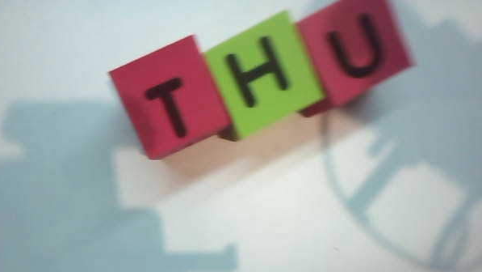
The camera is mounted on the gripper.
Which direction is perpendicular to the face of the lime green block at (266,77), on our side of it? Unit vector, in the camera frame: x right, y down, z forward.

[0.07, -0.04, -1.00]

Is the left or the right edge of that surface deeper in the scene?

the right edge

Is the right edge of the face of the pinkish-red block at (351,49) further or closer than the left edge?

further

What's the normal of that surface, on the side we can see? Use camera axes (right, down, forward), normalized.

[0.08, -0.03, -1.00]

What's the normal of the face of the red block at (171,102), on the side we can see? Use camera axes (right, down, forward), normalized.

[0.08, -0.04, -1.00]

